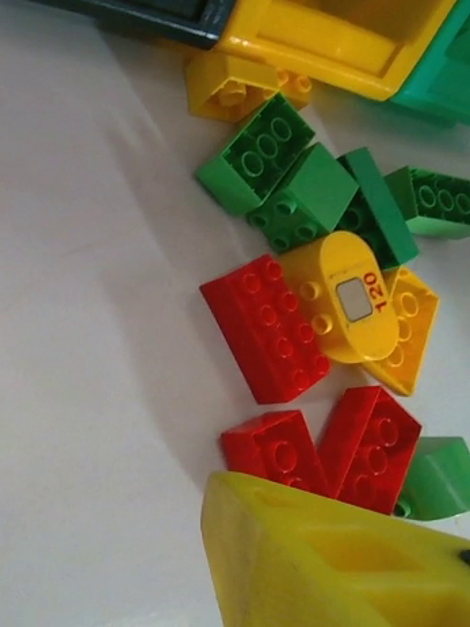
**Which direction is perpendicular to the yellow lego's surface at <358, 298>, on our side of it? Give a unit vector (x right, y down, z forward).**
x=0.64, y=-0.20, z=-0.74

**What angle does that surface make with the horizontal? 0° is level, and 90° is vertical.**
1 deg

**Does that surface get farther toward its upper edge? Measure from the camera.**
yes

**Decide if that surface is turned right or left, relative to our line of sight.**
right

